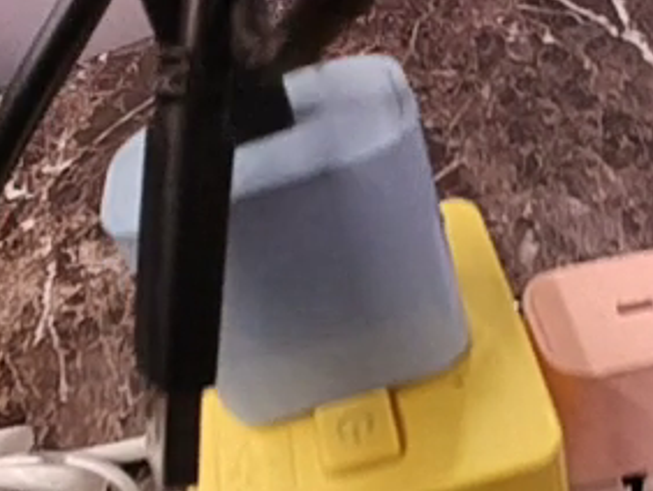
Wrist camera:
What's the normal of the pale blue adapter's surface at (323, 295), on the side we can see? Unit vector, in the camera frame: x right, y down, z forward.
(0.11, 0.61, -0.78)
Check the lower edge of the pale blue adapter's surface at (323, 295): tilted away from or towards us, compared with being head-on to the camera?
away
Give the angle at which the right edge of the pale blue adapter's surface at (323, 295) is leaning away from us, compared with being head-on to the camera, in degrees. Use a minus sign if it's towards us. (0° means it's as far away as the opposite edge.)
9
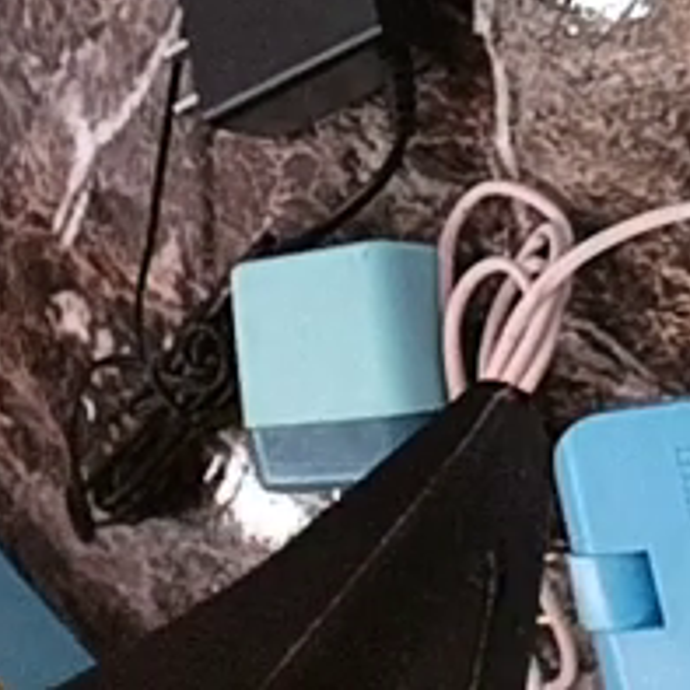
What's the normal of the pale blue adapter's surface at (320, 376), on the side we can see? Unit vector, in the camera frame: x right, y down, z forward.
(-0.61, 0.01, -0.80)
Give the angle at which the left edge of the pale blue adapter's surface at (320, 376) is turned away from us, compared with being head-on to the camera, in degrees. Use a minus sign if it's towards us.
39
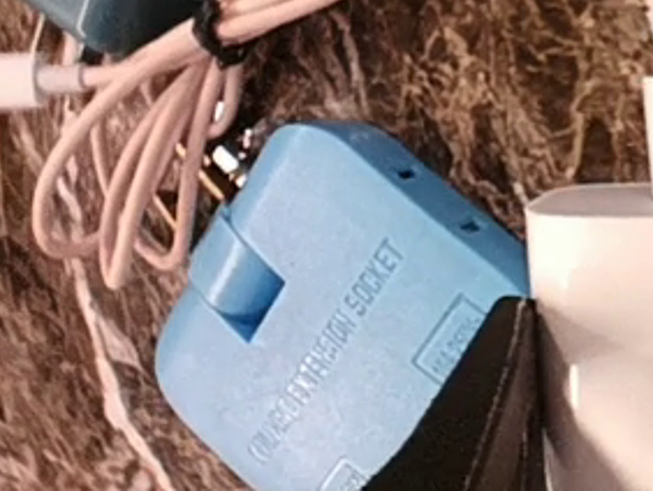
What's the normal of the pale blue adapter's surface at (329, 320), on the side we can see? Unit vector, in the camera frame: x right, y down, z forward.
(-0.48, 0.17, -0.86)
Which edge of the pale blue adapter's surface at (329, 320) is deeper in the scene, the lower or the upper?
lower
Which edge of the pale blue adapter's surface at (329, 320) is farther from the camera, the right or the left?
left
